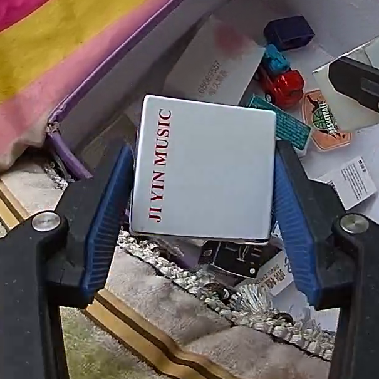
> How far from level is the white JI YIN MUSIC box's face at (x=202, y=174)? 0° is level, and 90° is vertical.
10°
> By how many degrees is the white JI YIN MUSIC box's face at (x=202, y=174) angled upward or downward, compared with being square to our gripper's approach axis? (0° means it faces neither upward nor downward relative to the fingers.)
Up by 38°
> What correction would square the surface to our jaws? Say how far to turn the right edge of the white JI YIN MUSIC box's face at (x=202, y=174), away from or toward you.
Turn it toward me by 10°
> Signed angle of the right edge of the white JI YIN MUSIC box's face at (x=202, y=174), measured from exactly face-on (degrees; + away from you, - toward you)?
11
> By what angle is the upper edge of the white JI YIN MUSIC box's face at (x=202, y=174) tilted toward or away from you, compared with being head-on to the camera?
Away by 4°
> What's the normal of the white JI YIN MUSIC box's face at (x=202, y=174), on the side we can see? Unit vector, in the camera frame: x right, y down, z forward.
[0.17, -0.03, -0.99]
